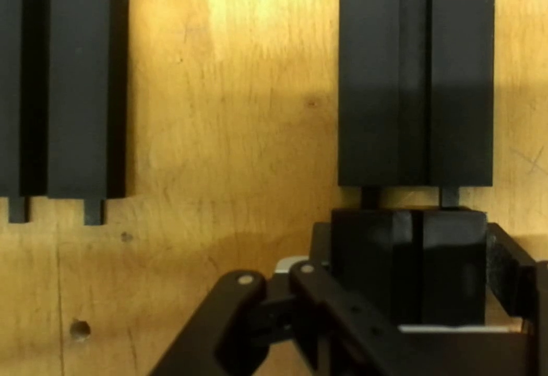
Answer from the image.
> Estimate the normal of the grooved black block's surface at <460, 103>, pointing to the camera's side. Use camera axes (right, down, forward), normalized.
[-0.19, 0.00, -0.98]
